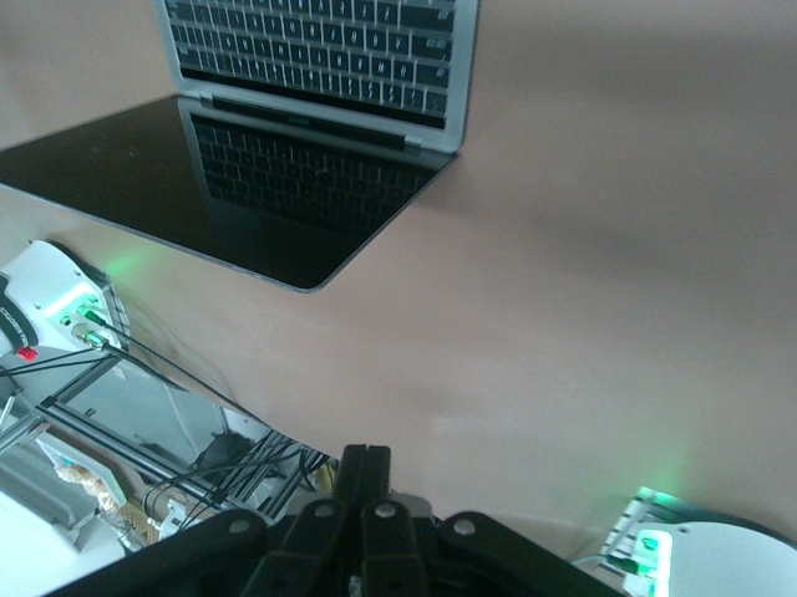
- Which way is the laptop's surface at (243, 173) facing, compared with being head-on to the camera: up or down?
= Up
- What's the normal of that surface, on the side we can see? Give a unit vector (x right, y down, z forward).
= x=0.05, y=-0.78, z=-0.62
